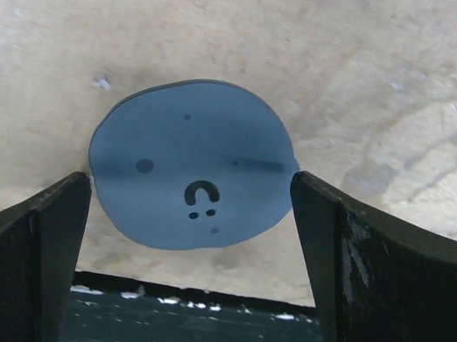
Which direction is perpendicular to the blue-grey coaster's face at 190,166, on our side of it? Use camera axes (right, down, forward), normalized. (0.19, 0.57, -0.80)
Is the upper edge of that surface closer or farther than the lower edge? closer
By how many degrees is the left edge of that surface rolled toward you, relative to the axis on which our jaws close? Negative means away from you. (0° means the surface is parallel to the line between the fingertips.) 7
